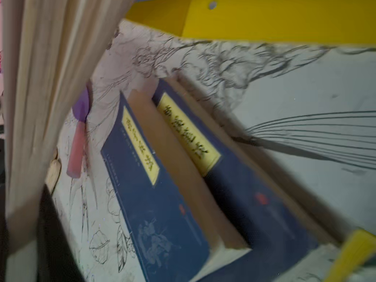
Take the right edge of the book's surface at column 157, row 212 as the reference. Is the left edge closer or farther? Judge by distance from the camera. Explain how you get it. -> Normal (right, down, forward): x=-0.79, y=0.05, z=-0.61
Result: Farther
